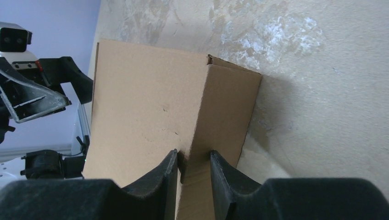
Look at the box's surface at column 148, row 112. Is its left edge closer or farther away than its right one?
farther away

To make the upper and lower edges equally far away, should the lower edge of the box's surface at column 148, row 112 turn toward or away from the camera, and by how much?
turn it 4° away from the camera

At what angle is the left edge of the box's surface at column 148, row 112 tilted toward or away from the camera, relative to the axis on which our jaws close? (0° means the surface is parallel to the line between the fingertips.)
48° away

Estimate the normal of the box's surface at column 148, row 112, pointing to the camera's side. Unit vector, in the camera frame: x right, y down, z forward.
x=-0.76, y=-0.04, z=-0.65

